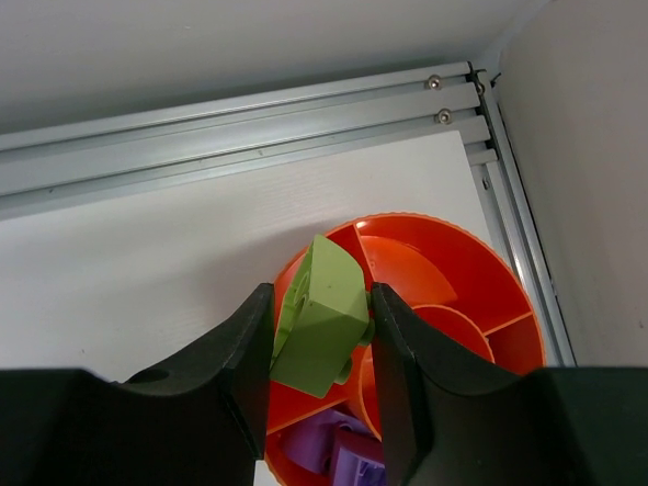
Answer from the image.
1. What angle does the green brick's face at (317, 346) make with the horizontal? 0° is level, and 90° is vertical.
32°
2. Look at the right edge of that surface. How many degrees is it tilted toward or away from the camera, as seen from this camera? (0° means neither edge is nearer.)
Toward by 1°
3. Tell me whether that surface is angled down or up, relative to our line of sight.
Down
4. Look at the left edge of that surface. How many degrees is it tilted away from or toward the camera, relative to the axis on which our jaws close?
0°
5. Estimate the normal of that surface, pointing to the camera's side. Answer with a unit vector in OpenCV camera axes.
[0.00, 0.39, -0.92]
